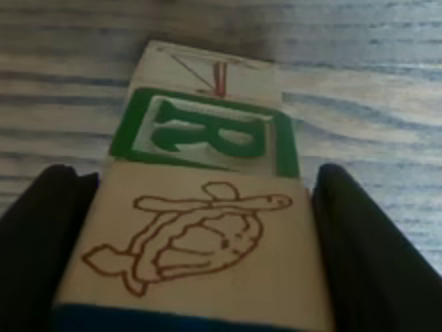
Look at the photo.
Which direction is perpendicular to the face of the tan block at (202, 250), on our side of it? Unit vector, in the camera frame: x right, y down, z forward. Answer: [0.14, -0.83, -0.54]
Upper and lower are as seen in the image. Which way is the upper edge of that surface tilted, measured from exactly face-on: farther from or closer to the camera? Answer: Farther.
